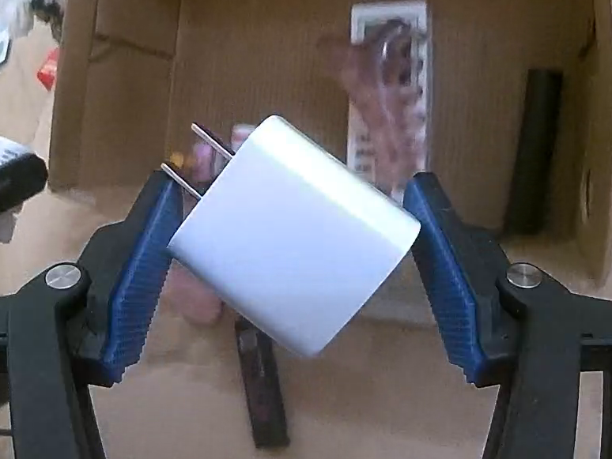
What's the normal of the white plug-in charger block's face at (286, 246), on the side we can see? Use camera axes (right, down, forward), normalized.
x=-0.18, y=0.12, z=-0.98
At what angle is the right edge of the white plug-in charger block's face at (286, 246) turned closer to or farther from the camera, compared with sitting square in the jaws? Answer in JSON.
{"direction": "closer", "degrees": 12}
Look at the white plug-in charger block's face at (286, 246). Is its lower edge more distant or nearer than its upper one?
More distant
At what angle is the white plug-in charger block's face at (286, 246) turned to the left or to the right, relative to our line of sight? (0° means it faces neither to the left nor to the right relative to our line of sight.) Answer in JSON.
{"direction": "left", "degrees": 13}
